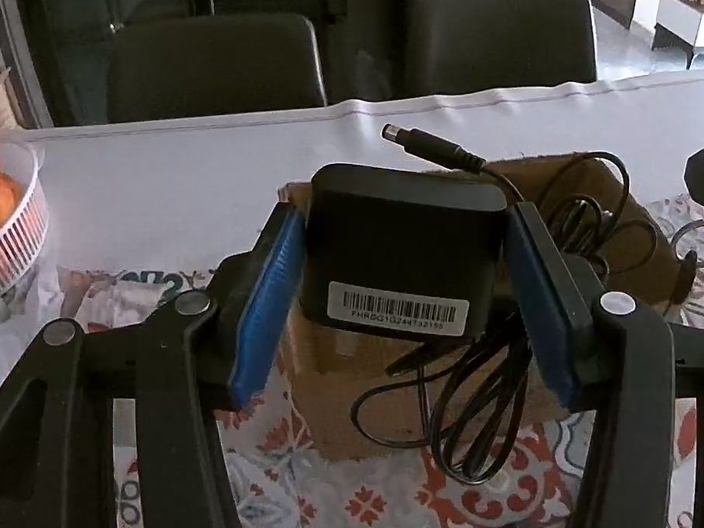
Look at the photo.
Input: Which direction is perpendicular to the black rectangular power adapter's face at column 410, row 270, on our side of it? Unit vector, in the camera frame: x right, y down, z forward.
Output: x=-0.22, y=0.20, z=-0.95
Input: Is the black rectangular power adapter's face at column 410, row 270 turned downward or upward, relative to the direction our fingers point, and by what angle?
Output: up by 24 degrees
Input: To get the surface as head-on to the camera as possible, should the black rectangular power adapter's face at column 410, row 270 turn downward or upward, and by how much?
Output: turn it up by 13 degrees
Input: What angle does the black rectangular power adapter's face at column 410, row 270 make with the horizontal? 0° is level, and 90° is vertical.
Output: 52 degrees
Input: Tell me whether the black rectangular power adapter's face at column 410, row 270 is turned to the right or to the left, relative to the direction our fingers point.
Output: left
